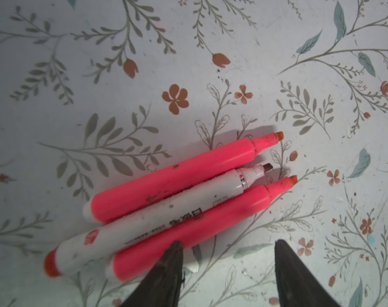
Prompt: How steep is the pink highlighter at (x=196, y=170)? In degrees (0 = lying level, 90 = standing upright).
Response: 1 degree

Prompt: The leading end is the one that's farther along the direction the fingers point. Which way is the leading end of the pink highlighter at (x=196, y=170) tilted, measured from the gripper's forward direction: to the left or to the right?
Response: To the right

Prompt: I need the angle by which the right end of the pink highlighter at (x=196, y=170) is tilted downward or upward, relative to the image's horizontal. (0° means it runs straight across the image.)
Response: 22 degrees upward

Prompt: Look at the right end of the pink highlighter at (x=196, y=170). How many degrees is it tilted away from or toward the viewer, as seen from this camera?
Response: 0 degrees

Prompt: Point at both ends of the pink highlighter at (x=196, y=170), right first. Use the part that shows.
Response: (x=283, y=134) and (x=83, y=216)

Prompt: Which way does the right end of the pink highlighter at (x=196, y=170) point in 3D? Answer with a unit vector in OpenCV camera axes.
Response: (0.94, -0.35, 0.01)

